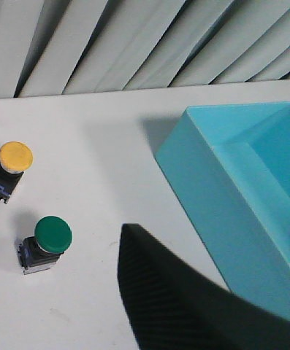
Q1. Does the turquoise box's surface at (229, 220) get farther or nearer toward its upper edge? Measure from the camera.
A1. nearer

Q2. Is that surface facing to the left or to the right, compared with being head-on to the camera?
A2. left

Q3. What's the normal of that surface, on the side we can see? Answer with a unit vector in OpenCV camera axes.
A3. (-0.82, 0.17, -0.55)

